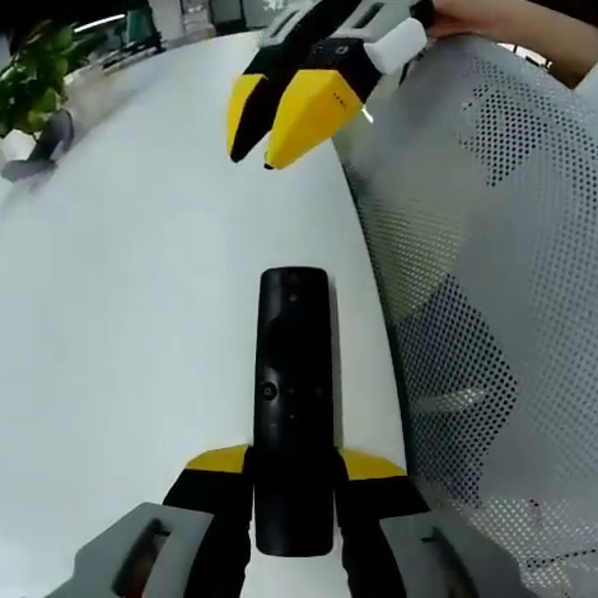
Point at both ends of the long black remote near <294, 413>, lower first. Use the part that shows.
<293, 556> and <295, 267>
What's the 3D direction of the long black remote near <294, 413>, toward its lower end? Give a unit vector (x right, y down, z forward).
[-0.01, 0.90, -0.44]
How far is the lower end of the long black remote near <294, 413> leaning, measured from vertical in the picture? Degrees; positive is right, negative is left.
0
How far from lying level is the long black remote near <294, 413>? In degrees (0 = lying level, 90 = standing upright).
1 degree
